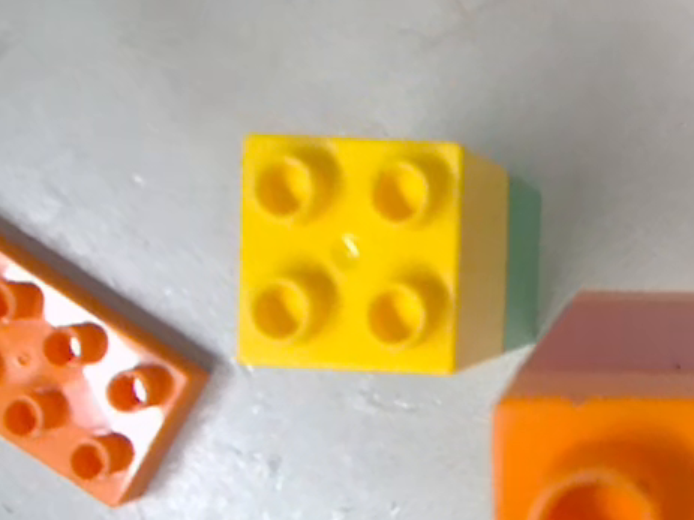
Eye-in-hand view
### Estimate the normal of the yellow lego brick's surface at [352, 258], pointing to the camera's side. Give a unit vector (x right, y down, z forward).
x=-0.29, y=-0.04, z=-0.96

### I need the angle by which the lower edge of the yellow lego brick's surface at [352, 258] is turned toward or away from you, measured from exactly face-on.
Toward by 2 degrees

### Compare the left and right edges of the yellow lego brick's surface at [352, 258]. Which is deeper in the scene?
Left

